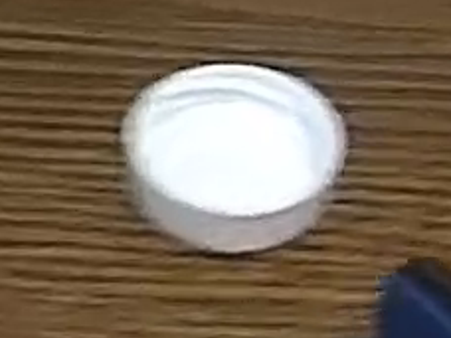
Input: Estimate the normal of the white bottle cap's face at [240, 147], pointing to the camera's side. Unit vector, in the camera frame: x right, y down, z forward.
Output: x=0.06, y=-0.68, z=-0.73
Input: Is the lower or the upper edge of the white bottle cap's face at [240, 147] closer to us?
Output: lower
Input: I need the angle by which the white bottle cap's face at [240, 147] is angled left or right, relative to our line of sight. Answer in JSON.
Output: {"direction": "right", "degrees": 5}
